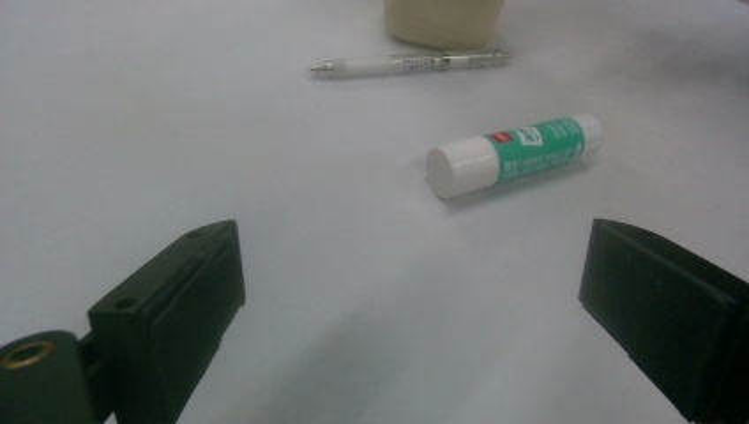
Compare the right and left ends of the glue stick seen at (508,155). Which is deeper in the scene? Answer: The right end
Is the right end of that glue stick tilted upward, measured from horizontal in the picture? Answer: Yes
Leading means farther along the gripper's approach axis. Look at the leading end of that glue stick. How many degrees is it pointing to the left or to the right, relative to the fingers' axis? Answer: To the right by 67°
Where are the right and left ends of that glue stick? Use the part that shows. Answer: (601,130) and (426,176)
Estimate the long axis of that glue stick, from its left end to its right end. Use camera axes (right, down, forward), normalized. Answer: [0.91, -0.26, 0.31]
